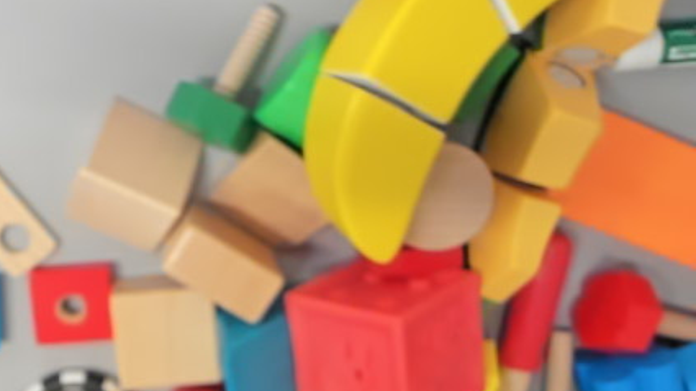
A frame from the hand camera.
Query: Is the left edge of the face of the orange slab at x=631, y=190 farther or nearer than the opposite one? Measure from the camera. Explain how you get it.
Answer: Normal (right, down, forward): (0.23, 0.22, -0.95)
Result: nearer
